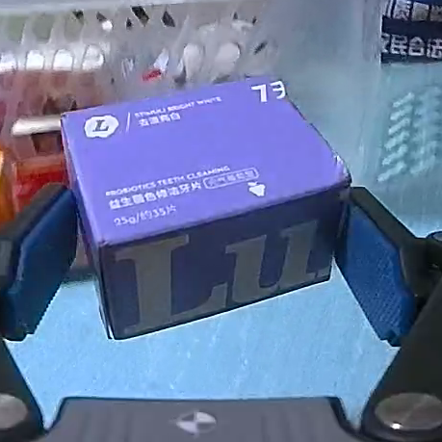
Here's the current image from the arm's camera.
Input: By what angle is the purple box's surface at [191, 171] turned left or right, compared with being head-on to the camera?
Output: 2° left
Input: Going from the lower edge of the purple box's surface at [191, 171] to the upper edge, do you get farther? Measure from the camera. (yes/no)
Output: yes
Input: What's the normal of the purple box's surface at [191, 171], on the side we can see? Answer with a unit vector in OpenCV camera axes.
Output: x=0.01, y=-0.66, z=-0.75
